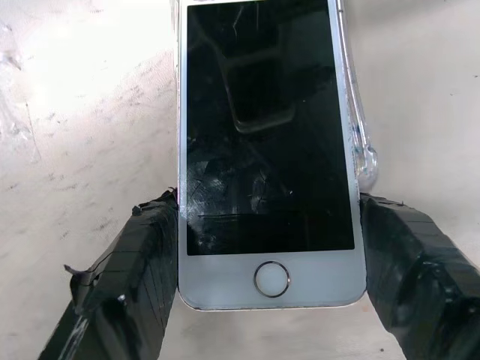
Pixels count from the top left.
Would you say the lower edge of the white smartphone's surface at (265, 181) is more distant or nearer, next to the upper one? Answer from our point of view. Nearer.
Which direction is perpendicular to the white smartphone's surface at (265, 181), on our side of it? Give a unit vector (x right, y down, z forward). (-0.06, -0.17, -0.98)
